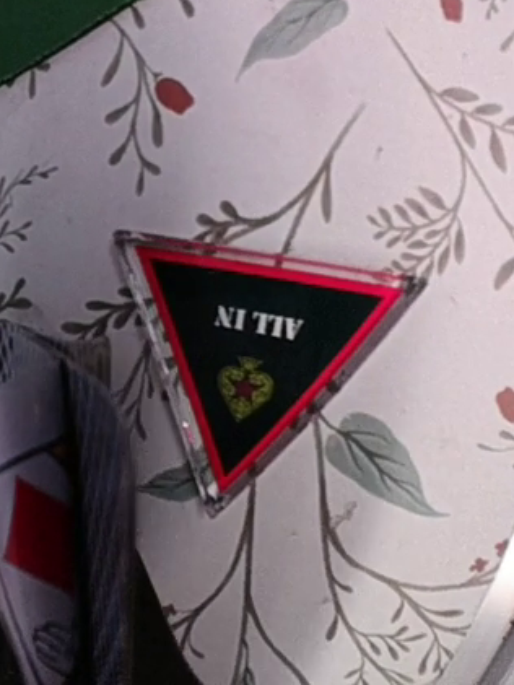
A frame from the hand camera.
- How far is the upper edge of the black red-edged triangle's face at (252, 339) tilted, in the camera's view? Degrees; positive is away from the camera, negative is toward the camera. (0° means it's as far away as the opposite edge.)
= -7
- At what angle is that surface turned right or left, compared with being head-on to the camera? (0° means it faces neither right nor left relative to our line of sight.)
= Left by 9 deg.
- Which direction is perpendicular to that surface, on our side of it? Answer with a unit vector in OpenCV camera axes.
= (-0.16, 0.13, -0.98)
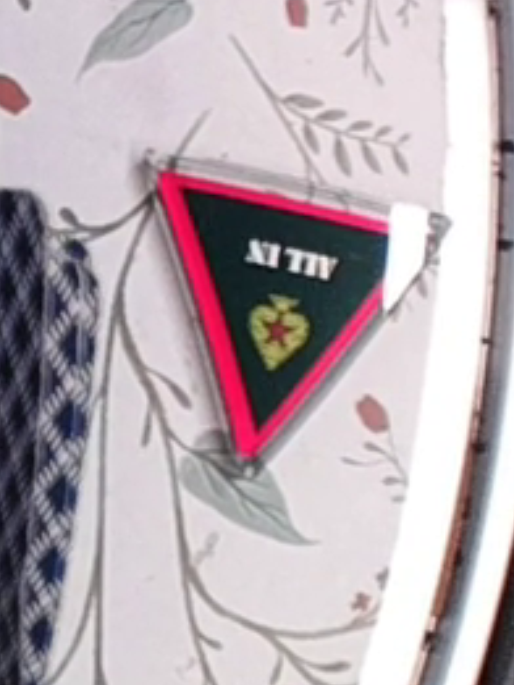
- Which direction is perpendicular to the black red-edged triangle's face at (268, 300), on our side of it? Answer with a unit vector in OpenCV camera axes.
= (0.18, -0.08, -0.98)
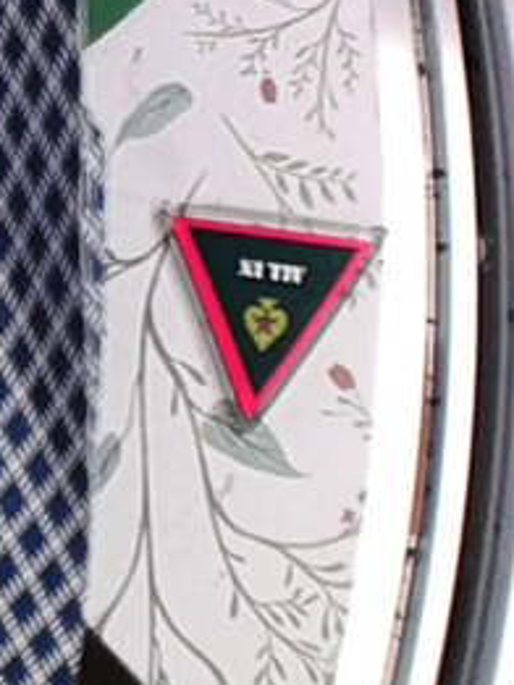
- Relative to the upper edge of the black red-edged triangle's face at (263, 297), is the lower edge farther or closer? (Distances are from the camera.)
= Closer.
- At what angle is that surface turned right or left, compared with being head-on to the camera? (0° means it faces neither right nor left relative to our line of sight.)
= Right by 11 deg.
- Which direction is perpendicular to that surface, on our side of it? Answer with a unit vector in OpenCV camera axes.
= (0.18, -0.17, -0.97)
